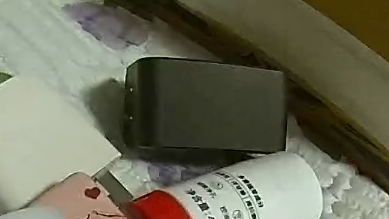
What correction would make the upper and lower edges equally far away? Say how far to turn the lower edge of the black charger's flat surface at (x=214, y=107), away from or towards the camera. Turn it 4° away from the camera.
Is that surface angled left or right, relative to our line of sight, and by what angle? 18° right.
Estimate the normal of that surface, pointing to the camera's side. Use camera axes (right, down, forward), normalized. [0.27, -0.06, -0.96]
